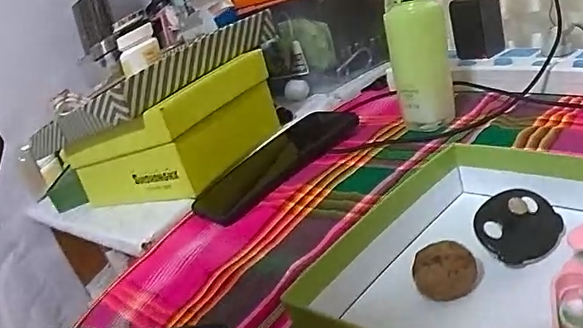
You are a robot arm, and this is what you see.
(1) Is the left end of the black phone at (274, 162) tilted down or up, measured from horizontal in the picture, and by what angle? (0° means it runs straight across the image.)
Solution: 36 degrees down.
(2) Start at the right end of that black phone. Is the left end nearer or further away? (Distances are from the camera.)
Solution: Nearer.
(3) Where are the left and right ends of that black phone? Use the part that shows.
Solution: (199, 221) and (354, 109)
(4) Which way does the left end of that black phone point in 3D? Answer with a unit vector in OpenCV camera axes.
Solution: x=-0.77, y=0.52, z=-0.37
